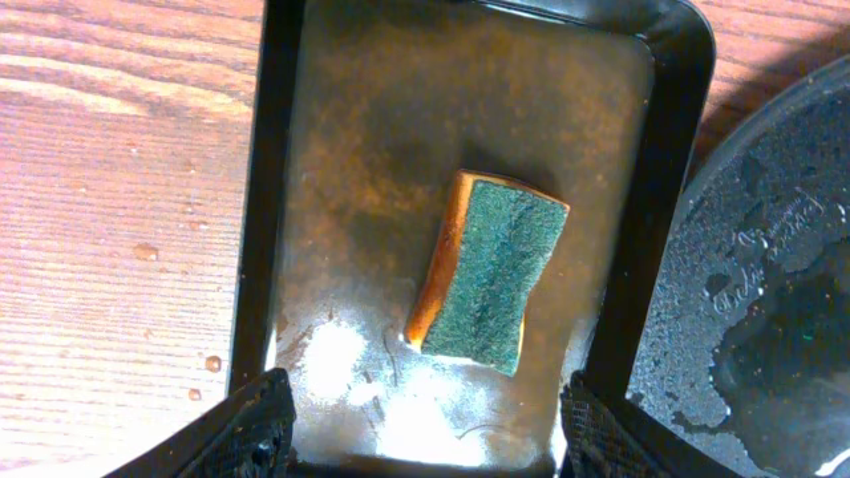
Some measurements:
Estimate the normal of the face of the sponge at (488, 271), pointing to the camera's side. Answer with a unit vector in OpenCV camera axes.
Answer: x=0.07, y=0.19, z=-0.98
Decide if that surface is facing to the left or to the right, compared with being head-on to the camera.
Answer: to the right
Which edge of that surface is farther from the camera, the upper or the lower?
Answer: the lower edge
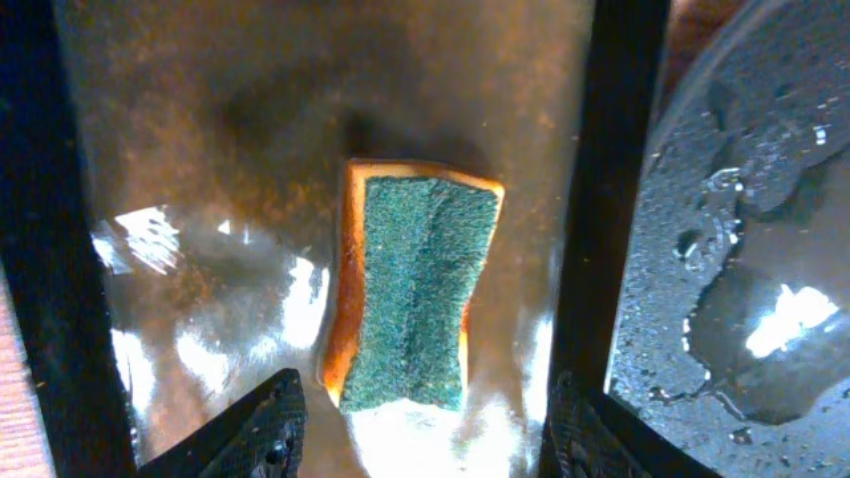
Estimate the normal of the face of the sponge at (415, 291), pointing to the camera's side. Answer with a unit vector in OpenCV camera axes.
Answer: x=0.21, y=0.30, z=-0.93
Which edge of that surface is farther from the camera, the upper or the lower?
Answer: the lower edge
